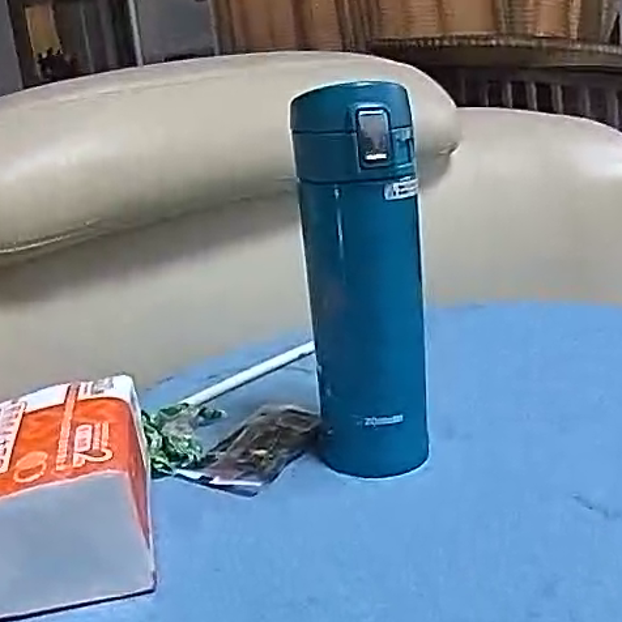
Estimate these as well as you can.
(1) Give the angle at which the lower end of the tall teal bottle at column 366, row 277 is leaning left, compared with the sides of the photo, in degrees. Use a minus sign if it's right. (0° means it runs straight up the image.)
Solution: -4
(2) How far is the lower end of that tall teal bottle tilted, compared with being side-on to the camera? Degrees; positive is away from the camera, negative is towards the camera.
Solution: 17
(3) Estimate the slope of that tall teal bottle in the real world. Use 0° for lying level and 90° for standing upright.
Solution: 89 degrees
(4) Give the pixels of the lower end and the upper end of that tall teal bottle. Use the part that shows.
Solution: column 376, row 476 and column 351, row 81
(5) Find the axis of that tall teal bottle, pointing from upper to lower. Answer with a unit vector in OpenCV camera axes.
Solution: x=0.08, y=0.95, z=0.32
